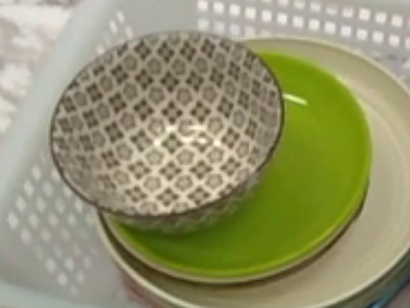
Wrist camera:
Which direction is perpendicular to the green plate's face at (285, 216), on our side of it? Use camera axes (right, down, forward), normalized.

(-0.19, -0.58, -0.79)

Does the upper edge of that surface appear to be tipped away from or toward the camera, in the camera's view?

away

